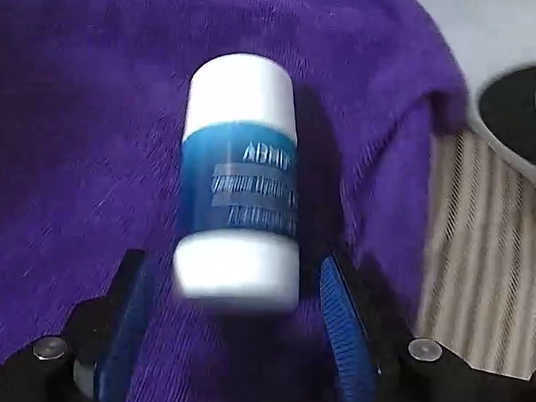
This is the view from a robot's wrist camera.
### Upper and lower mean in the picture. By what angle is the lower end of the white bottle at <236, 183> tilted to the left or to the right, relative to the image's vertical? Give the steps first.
Ends: lower <233, 311>; upper <239, 53>
Result: 1° to the left

